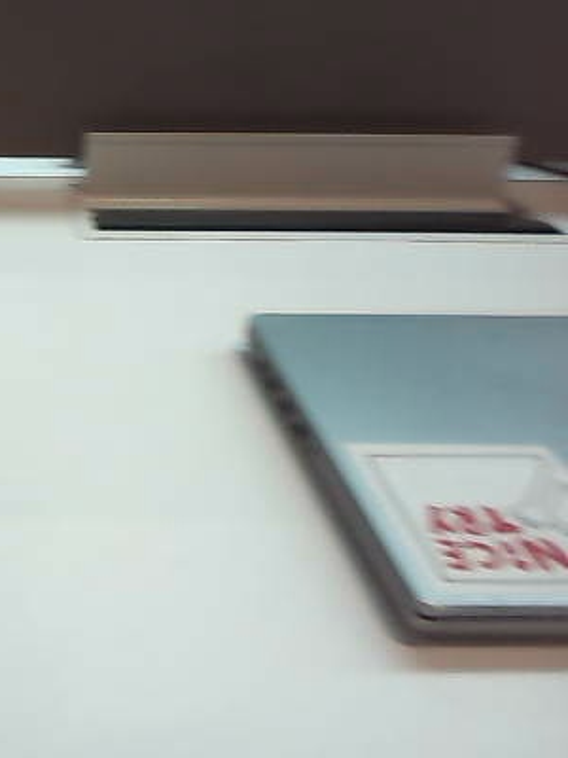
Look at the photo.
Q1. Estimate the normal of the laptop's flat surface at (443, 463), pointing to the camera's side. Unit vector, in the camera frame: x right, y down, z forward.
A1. x=0.17, y=-0.86, z=-0.48

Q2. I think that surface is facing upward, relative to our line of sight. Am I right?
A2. yep

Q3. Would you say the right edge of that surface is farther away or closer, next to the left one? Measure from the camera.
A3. farther away

